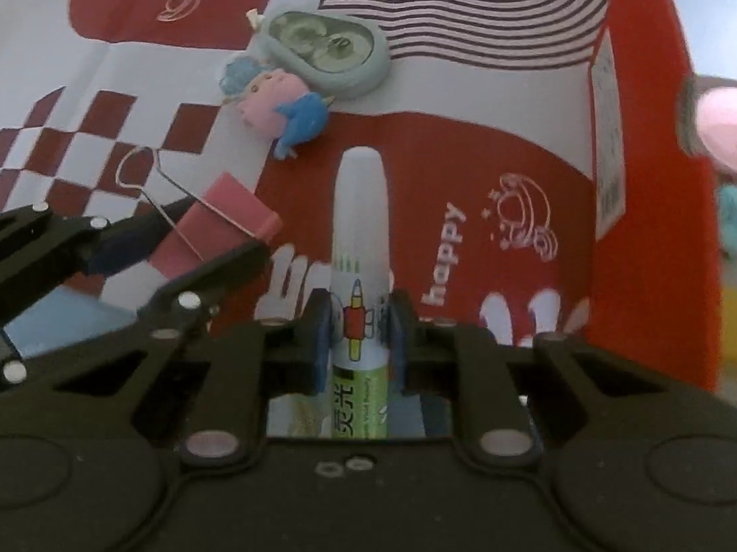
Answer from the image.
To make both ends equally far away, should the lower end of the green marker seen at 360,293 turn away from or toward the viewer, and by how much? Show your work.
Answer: Ends: lower 360,438; upper 360,147
Axis, upper to lower (right, down, forward): [0.00, 1.00, 0.05]
Result: Turn it toward the viewer by 5°.
